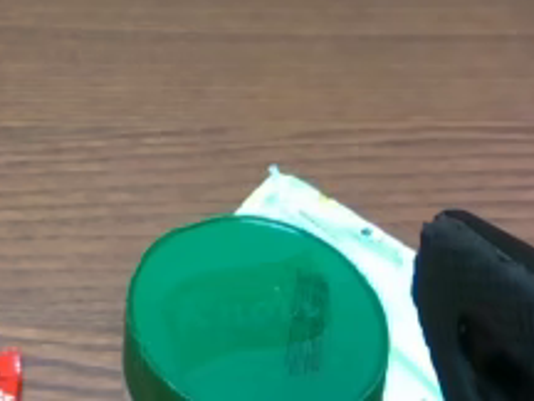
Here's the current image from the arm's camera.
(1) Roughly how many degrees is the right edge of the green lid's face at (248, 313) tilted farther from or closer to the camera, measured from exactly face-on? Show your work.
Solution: Normal (right, down, forward): x=0.10, y=-0.78, z=-0.62
Result: 8° farther from the camera
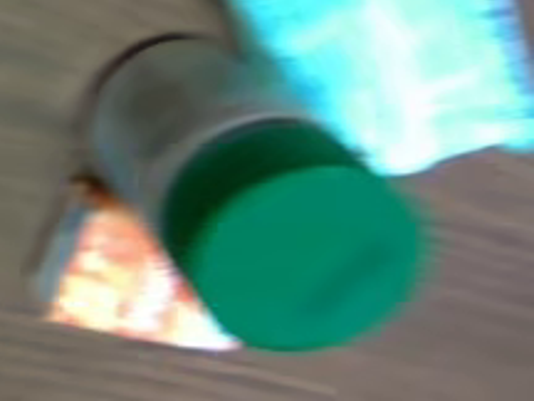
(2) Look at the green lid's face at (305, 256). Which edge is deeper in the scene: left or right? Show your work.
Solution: Normal (right, down, forward): x=0.47, y=0.52, z=-0.72
Result: the right edge
